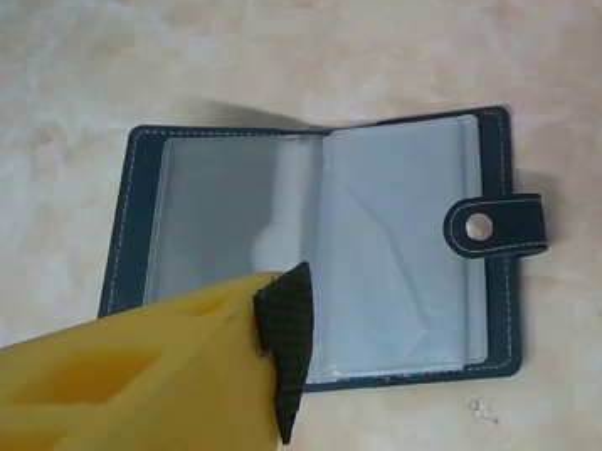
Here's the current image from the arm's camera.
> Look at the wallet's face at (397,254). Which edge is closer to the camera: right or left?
the right edge
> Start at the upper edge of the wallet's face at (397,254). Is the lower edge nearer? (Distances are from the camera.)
yes
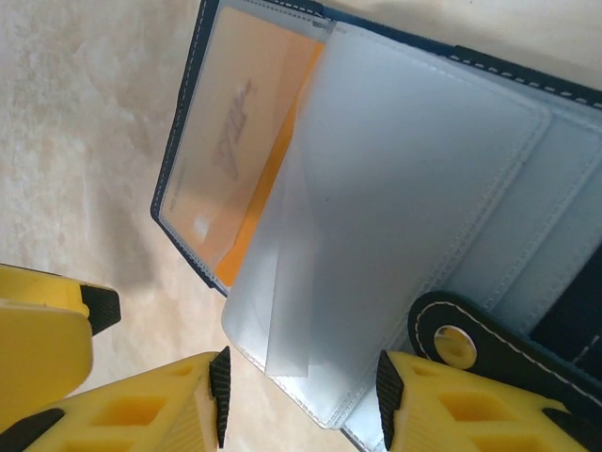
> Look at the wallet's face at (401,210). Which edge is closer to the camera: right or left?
the right edge
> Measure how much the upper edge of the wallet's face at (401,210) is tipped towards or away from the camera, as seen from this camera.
1° towards the camera
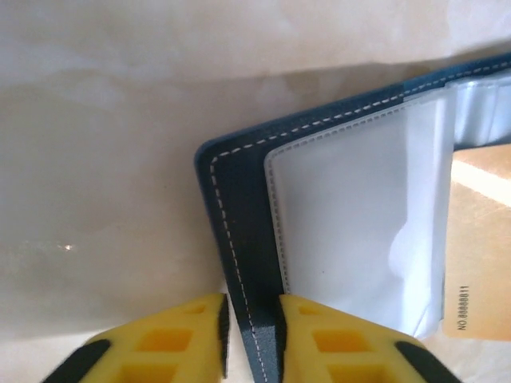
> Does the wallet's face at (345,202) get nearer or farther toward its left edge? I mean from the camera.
nearer
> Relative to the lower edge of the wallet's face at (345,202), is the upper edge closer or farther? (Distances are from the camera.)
closer
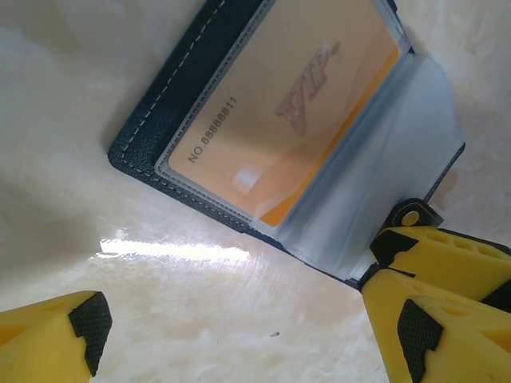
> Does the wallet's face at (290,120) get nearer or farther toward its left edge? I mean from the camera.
nearer
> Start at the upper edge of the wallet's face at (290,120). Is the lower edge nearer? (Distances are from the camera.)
no
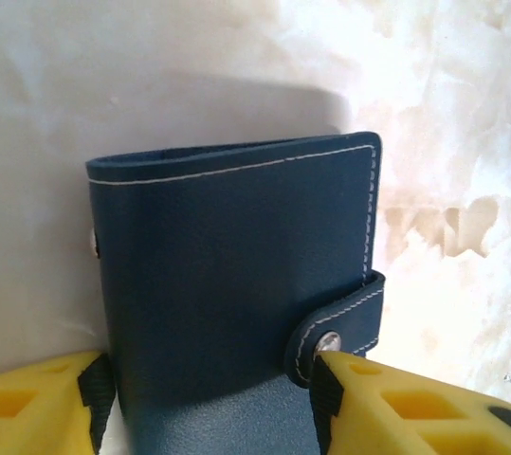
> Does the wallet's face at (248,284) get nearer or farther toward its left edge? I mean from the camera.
nearer
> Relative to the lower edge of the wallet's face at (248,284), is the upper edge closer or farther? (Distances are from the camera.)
closer
